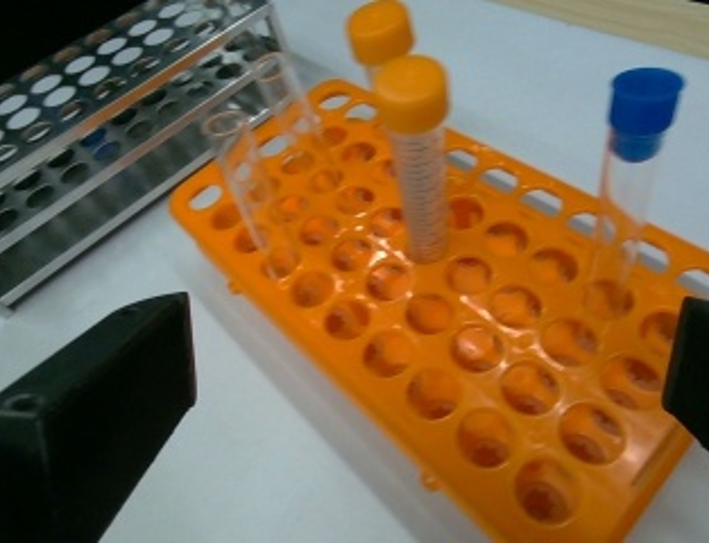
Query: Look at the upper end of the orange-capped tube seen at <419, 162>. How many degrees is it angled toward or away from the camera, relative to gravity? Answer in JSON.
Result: {"direction": "toward", "degrees": 6}
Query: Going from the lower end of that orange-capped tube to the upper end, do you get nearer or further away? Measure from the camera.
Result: Nearer
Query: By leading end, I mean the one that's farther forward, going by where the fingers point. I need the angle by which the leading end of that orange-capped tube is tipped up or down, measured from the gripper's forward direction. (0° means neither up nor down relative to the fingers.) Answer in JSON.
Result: {"direction": "down", "degrees": 48}
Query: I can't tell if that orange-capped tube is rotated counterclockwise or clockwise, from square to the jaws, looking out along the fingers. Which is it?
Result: Counterclockwise
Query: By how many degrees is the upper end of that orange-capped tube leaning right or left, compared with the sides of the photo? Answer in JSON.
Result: {"direction": "left", "degrees": 6}
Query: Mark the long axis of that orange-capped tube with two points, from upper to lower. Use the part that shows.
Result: <407, 55> and <430, 261>
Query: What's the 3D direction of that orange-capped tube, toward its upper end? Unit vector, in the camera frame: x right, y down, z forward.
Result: x=-0.19, y=-0.49, z=-0.85
